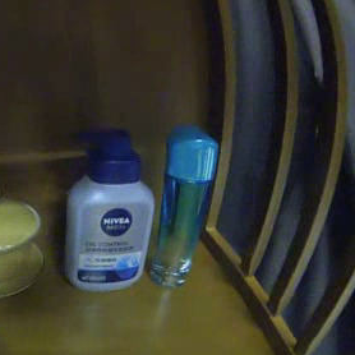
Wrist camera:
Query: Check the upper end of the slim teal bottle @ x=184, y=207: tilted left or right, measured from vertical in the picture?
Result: Right
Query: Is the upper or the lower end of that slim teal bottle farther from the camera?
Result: The lower end
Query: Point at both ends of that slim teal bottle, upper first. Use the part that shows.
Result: x=194, y=126 and x=164, y=286
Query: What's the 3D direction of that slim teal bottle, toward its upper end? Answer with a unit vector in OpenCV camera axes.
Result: (0.15, -0.88, -0.45)
